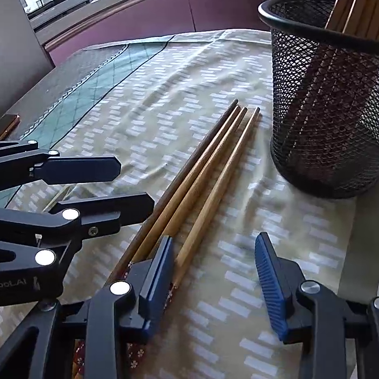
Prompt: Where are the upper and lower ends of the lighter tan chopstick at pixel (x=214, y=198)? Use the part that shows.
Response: (x=259, y=108) and (x=169, y=287)

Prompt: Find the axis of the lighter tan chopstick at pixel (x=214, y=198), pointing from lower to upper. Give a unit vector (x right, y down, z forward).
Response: [0.45, -0.77, 0.45]

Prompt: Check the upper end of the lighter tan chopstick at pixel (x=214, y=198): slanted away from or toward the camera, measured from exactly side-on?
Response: Away

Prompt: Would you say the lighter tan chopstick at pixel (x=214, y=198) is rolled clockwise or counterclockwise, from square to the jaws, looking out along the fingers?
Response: Clockwise

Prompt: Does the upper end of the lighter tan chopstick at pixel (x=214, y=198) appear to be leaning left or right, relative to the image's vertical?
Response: Right

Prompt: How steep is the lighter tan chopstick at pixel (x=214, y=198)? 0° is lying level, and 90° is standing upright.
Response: 0°

